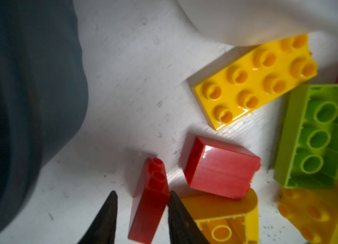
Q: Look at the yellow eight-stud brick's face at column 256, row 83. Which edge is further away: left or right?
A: The right edge.
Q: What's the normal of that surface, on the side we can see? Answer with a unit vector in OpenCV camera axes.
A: (0.12, 0.26, -0.96)
